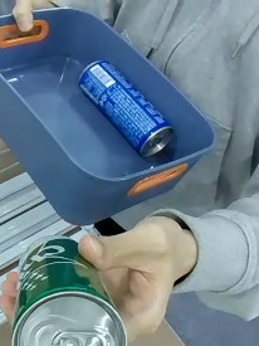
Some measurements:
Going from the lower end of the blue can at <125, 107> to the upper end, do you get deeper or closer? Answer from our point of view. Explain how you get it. Ends: upper <85, 68>; lower <163, 148>
Axis, lower to upper (right, down, forward): x=-0.59, y=-0.71, z=0.37
Result: deeper
